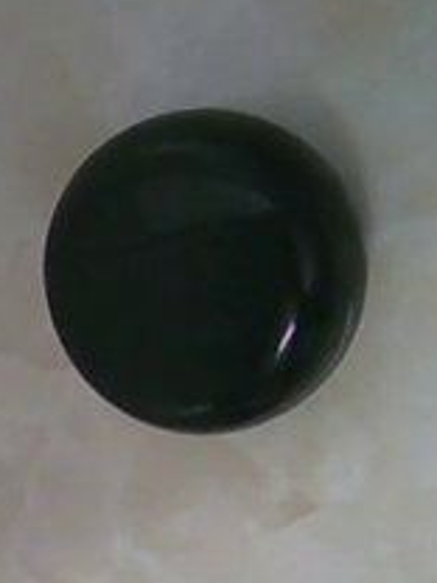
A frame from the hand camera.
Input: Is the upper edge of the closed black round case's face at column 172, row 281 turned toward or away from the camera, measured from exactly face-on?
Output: toward
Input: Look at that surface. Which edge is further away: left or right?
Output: left
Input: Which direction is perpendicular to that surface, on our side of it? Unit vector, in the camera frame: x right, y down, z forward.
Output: [-0.47, 0.17, -0.87]
